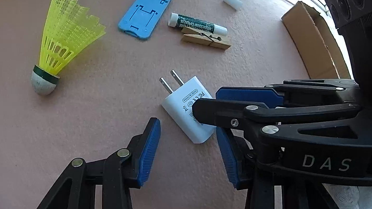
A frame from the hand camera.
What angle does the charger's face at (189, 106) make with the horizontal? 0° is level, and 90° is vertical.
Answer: 2 degrees.
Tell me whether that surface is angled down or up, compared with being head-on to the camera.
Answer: Up.
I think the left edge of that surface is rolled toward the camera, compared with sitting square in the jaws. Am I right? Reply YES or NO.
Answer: YES
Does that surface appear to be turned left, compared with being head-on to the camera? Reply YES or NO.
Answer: NO
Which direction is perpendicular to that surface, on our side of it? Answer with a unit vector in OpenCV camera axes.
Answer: x=0.34, y=-0.19, z=-0.92
